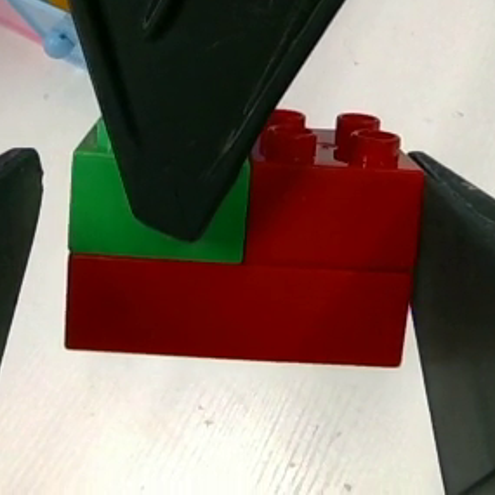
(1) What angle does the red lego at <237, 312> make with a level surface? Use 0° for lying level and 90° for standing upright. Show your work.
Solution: Ends: right <411, 322>; left <64, 301>
Axis, left to right (right, down, forward): (1.00, 0.06, 0.06)
Up: (-0.31, -0.37, -0.88)
Result: 23 degrees
